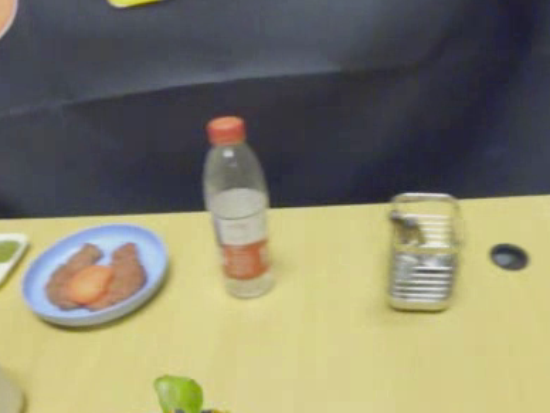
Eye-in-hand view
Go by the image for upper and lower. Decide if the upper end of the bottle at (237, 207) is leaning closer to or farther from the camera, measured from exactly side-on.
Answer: Closer.
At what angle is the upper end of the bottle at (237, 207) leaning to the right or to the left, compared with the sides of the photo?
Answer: 8 deg left.
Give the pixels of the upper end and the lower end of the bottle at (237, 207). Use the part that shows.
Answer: (224, 116) and (249, 297)
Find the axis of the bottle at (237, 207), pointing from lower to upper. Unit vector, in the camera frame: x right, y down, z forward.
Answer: x=-0.07, y=-0.90, z=-0.42
